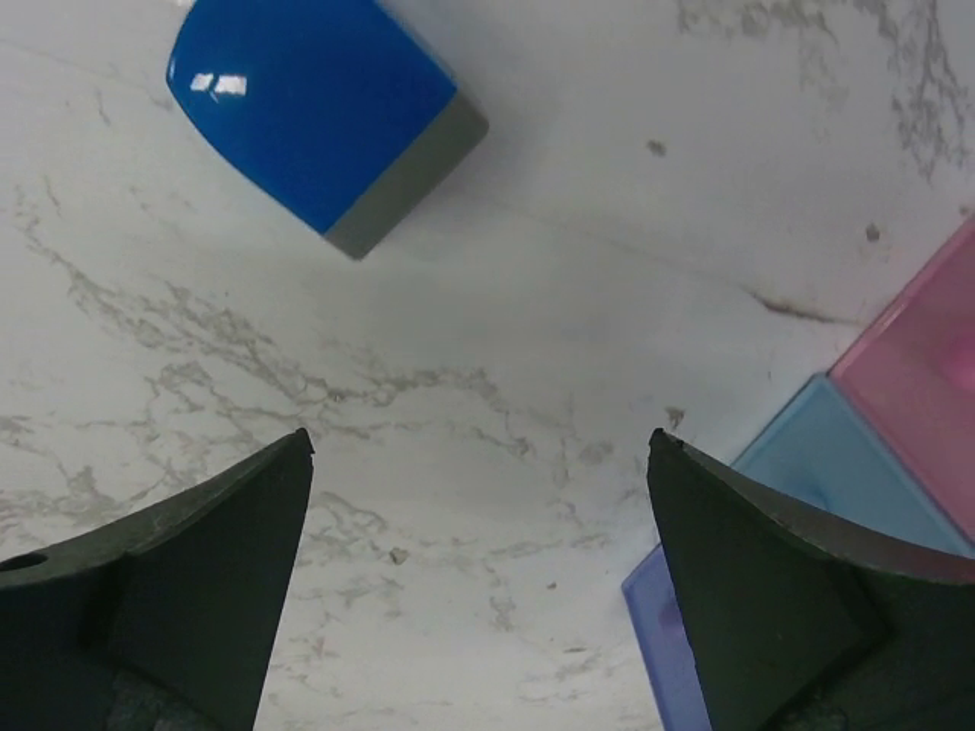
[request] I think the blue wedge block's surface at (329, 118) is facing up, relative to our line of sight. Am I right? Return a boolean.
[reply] False
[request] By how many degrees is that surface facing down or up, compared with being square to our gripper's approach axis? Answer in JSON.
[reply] {"direction": "up", "degrees": 11}
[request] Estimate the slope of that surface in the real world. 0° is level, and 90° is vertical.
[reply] 3 degrees.
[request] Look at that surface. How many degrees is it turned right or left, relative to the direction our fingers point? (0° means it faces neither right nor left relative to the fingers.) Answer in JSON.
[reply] {"direction": "right", "degrees": 7}
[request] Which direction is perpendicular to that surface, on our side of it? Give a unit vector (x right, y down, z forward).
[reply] (0.13, 0.62, -0.78)
